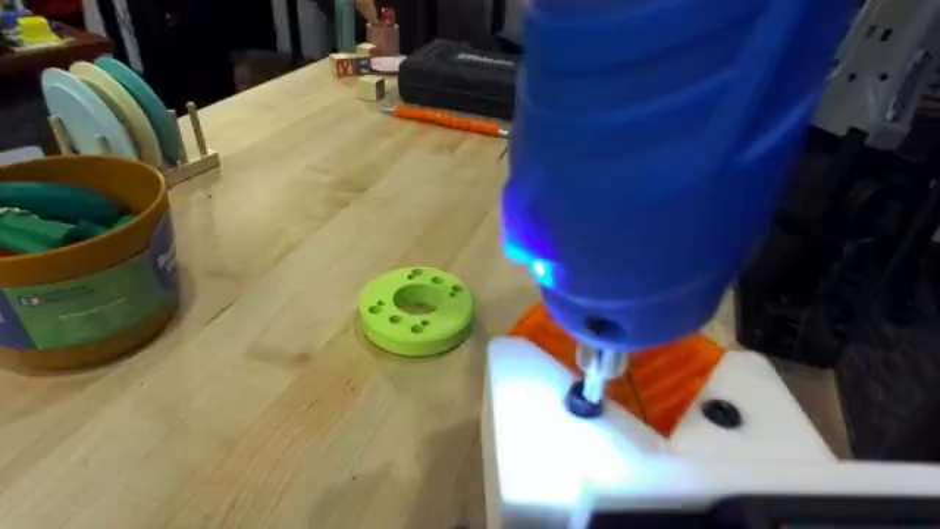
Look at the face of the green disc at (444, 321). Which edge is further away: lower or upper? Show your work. Normal (right, down, forward): [0.07, -0.81, -0.59]
Result: upper
